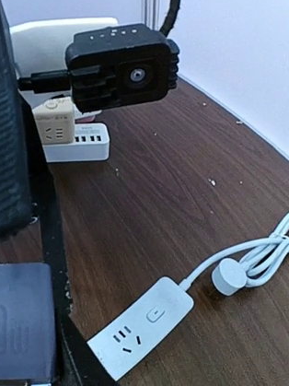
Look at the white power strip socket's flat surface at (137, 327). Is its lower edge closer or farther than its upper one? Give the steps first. Normal (right, down, forward): x=0.17, y=-0.68, z=-0.72
Result: closer
